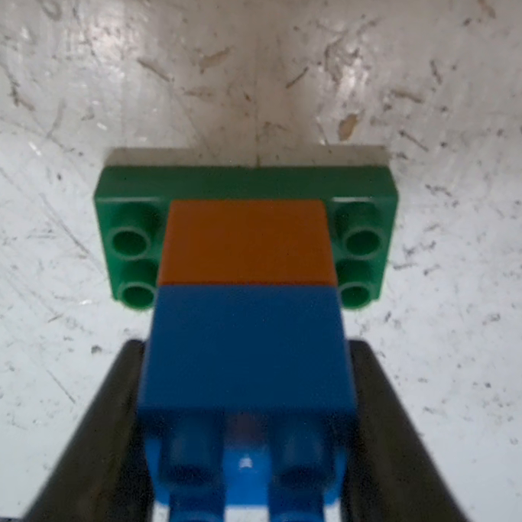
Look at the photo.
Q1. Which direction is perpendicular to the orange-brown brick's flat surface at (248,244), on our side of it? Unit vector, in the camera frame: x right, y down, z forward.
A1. [-0.01, -0.61, -0.79]

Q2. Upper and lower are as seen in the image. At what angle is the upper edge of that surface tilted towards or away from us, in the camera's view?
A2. Away by 39°

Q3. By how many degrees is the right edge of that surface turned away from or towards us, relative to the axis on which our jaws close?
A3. Towards by 1°

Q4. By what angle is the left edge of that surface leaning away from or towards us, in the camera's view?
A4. Away by 2°

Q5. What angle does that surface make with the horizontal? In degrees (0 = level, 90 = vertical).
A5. 87°

